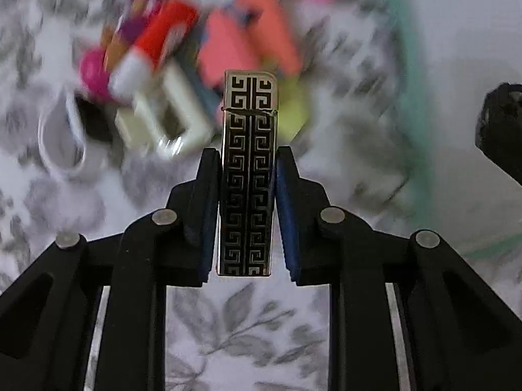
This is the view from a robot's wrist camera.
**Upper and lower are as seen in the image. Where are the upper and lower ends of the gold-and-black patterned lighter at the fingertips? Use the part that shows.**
254,71 and 241,276

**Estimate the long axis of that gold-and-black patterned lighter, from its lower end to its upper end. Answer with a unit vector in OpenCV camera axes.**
x=0.06, y=-0.98, z=-0.18

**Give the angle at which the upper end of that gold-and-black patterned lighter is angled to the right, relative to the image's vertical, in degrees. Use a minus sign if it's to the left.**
4

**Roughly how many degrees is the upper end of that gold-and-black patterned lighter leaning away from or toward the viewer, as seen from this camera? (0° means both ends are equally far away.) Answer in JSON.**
{"direction": "toward", "degrees": 8}

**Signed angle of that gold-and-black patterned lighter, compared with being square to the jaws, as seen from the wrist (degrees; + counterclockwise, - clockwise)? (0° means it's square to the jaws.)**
-4

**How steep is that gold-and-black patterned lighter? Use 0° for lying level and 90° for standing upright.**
13 degrees

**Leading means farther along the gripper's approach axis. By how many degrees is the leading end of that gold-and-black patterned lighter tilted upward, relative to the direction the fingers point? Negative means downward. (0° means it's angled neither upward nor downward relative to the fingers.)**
64

